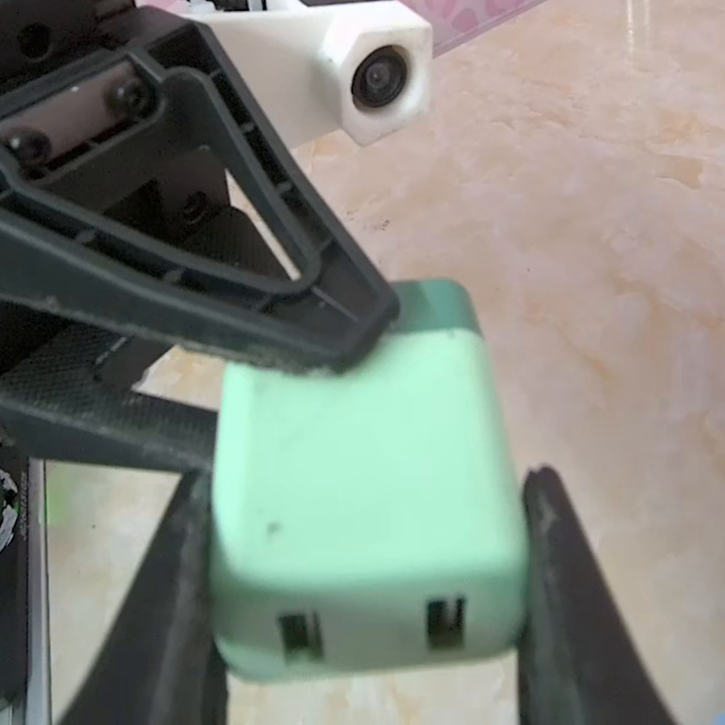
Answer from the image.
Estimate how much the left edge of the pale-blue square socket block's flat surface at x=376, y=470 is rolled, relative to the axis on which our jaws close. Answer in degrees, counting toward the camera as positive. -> -4
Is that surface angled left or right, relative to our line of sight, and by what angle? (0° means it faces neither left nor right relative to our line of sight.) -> Left by 3 degrees.
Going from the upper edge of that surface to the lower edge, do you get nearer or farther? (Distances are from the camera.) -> Nearer.
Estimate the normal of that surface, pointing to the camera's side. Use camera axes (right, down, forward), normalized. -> [-0.06, -0.60, -0.80]
